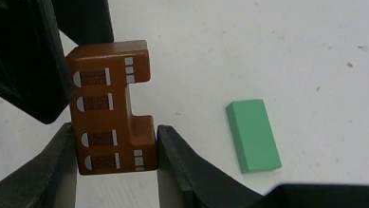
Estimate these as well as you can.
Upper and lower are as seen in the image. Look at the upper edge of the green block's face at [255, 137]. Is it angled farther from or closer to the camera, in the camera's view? Farther.
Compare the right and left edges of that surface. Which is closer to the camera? Left.
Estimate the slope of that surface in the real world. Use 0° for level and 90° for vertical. 3 degrees.
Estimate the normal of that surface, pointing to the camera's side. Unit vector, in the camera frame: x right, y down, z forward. [0.20, -0.33, -0.92]
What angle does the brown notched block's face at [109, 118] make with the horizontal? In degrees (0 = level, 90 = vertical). 38 degrees.
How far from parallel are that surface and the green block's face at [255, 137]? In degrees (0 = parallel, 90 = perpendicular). 37 degrees.
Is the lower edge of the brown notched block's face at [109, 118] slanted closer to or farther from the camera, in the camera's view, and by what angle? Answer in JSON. {"direction": "farther", "degrees": 19}
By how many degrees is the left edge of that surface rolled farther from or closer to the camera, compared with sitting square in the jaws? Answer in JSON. {"direction": "none", "degrees": 0}
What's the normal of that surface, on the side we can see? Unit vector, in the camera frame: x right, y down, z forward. [0.15, 0.29, -0.94]
